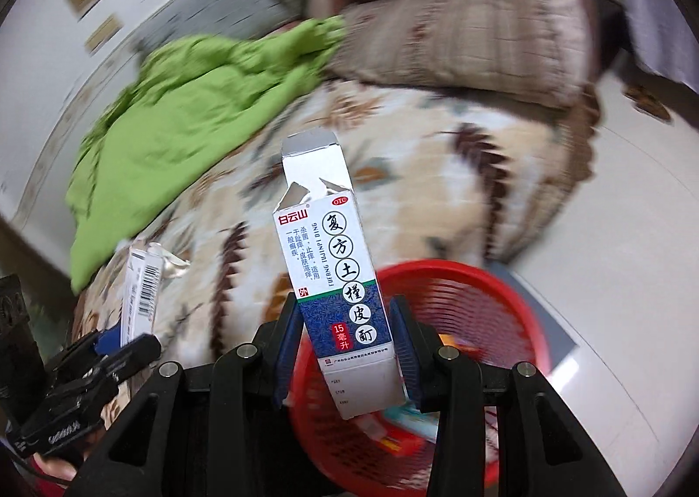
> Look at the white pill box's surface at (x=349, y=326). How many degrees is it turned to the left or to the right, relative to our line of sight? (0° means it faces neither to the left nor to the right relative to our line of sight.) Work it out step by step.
Normal (right, down, forward): (0.04, 0.08, -1.00)
Result: 2 deg to the right
